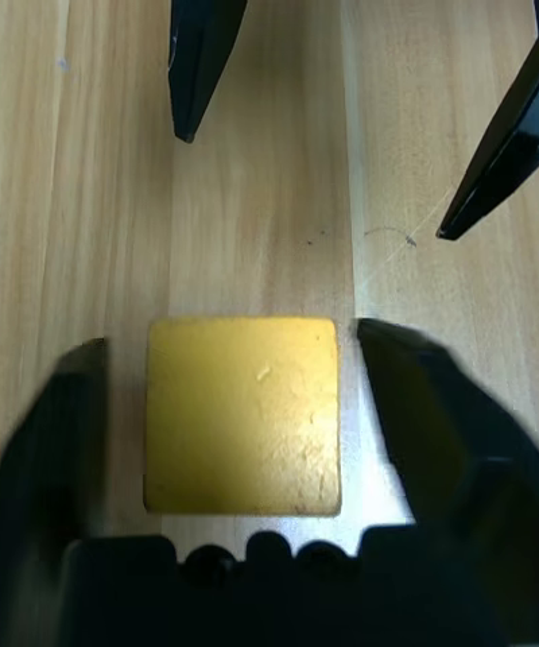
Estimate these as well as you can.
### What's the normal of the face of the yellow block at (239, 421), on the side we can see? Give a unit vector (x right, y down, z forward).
[0.09, -0.20, -0.98]

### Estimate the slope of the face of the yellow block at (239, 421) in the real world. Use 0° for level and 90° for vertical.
2°

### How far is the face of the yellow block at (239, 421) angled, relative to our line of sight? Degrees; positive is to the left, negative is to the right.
-2

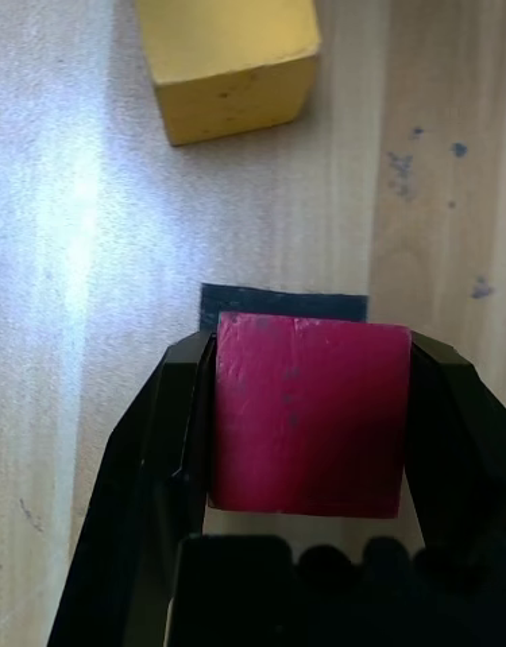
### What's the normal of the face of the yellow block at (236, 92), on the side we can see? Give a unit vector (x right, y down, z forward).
[0.24, 0.97, -0.03]

